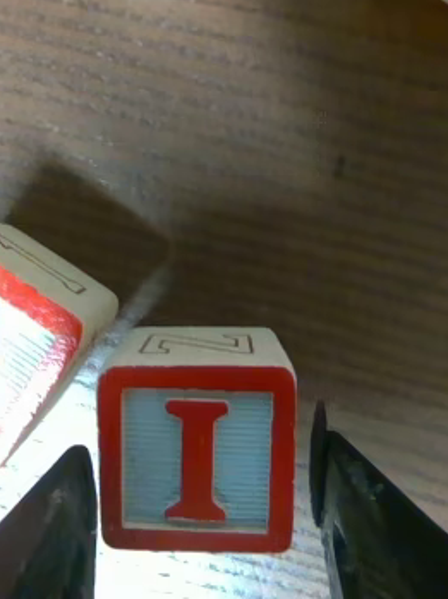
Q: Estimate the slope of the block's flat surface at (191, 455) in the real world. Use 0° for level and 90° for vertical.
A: 1 degree.
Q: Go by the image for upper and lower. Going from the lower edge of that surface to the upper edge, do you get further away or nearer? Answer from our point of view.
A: Nearer.
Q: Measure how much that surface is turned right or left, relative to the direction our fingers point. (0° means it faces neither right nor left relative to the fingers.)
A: Left by 2 degrees.
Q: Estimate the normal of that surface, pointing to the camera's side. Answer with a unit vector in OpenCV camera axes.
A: [0.01, 0.11, -0.99]
